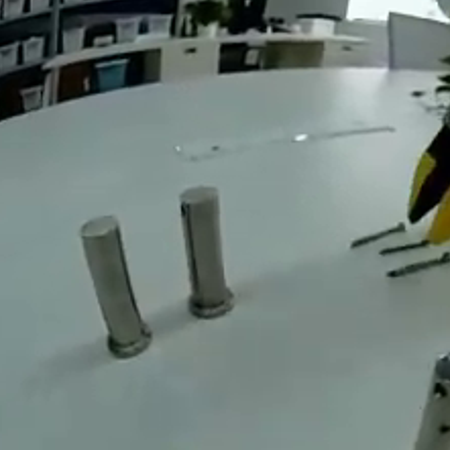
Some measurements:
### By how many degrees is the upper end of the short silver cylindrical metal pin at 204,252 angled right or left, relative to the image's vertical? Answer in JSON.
{"direction": "left", "degrees": 6}

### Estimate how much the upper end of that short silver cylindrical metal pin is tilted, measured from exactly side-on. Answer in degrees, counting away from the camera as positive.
-30

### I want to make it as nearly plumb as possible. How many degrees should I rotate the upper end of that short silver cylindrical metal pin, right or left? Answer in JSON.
{"turn": "none", "degrees": 0}

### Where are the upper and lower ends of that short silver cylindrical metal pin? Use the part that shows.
198,187 and 213,317

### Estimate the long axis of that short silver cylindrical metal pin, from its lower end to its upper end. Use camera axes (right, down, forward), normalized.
(-0.07, -0.89, -0.44)

